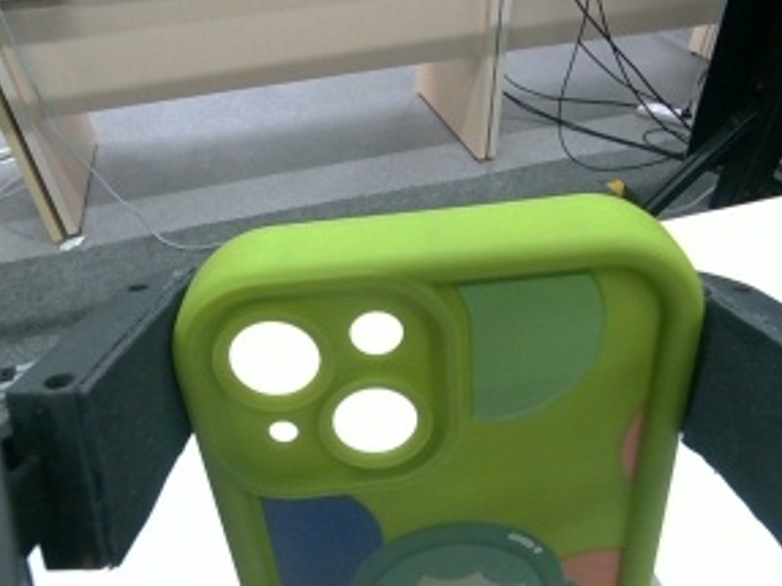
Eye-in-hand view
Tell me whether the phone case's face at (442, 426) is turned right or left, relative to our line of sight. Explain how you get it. Normal (right, down, forward): [0.08, 0.44, -0.90]
Result: Right.
